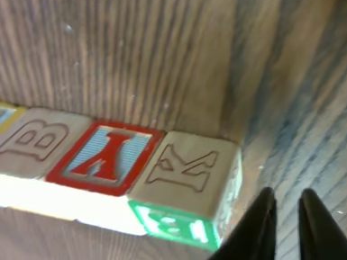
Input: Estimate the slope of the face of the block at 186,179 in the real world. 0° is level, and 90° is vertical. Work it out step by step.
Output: Normal (right, down, forward): x=-0.26, y=-0.51, z=-0.82
Up: x=-0.41, y=0.74, z=-0.54
Result: 80 degrees.
